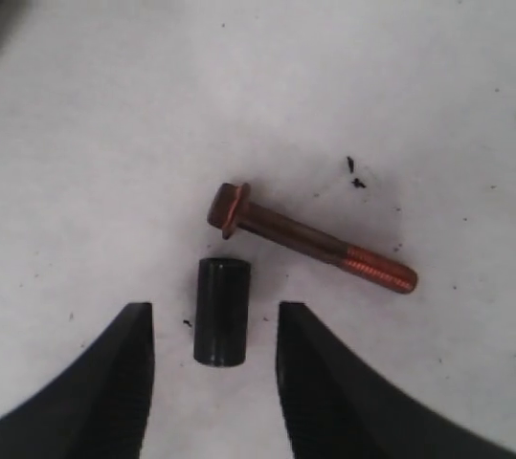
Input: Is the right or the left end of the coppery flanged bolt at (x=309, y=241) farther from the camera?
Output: the right end
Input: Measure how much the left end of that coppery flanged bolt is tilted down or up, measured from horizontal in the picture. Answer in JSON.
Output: {"direction": "up", "degrees": 22}
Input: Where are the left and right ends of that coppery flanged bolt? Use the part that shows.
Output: (x=213, y=202) and (x=416, y=285)
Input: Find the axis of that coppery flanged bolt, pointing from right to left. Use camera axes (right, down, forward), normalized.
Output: x=-0.91, y=-0.37, z=-0.19
